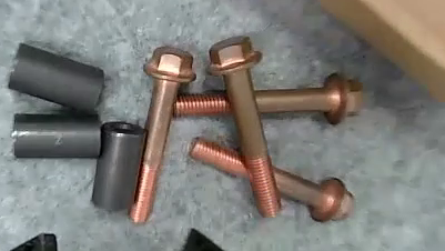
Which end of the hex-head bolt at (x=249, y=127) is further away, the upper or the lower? the lower end
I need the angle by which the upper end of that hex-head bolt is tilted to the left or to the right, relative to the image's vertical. 14° to the left
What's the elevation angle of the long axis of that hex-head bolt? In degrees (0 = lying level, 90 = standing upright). 1°
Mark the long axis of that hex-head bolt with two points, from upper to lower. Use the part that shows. (x=227, y=39) and (x=272, y=216)
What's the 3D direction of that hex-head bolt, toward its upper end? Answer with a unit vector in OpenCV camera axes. (-0.25, -0.89, -0.39)
